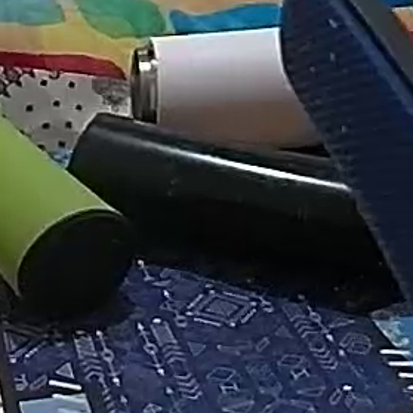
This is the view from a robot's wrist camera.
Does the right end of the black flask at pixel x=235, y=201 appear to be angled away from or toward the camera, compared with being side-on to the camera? Toward the camera.
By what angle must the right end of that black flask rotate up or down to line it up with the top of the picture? Turn it 18° up.
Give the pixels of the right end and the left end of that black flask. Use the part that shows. x=396, y=248 and x=76, y=145
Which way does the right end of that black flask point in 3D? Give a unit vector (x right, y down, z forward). [0.90, 0.35, -0.27]
